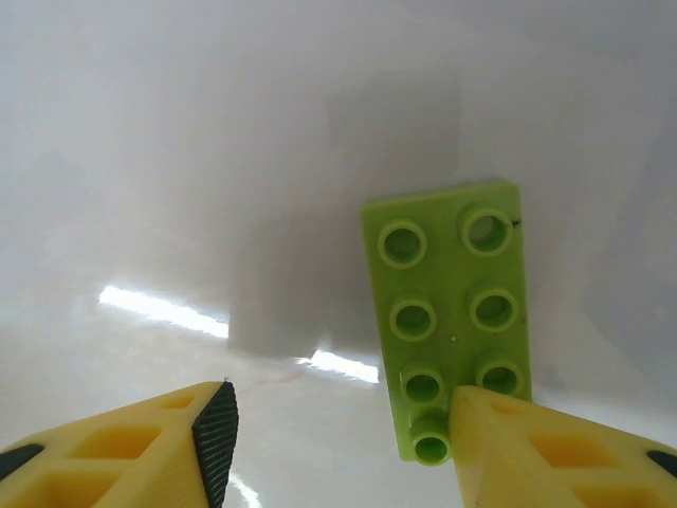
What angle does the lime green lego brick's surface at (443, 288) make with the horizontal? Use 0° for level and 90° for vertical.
4°
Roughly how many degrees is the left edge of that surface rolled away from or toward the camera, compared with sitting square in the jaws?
4° away
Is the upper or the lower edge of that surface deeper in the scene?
Lower
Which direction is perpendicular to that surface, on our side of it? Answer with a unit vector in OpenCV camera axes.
[-0.07, 0.24, -0.97]
